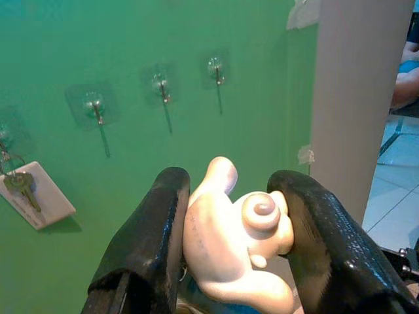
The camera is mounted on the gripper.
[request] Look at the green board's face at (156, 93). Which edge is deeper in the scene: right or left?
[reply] right
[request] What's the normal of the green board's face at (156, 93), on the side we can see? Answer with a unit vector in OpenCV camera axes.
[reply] (0.57, 0.31, -0.76)
